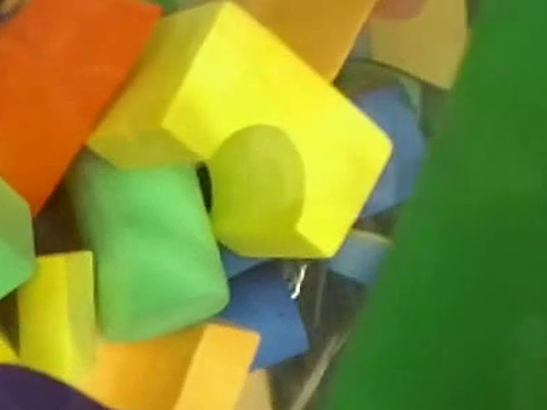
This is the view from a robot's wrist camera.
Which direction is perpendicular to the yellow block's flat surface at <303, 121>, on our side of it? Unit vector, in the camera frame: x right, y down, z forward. [0.66, 0.08, -0.75]
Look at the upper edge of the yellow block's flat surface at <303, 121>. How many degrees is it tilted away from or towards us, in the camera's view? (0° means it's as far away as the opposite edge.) 2 degrees towards
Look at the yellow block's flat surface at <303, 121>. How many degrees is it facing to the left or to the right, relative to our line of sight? 42 degrees right
